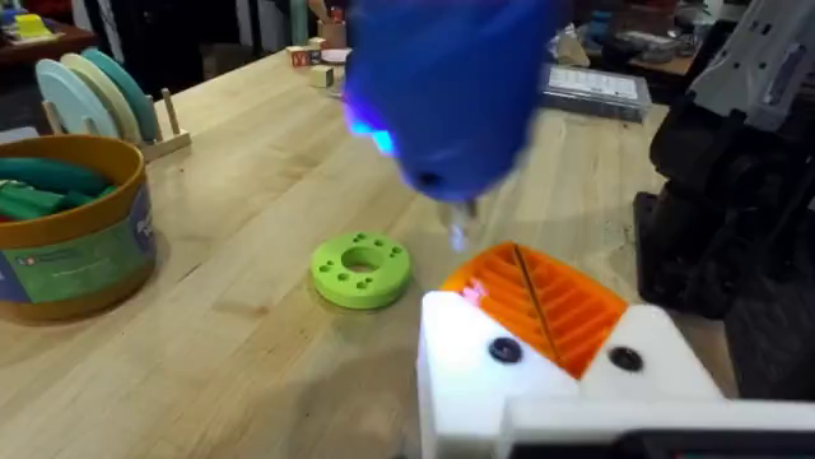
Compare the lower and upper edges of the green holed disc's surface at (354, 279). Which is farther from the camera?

the upper edge

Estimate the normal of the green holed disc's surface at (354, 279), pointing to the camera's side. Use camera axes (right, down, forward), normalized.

(0.07, -0.81, -0.59)

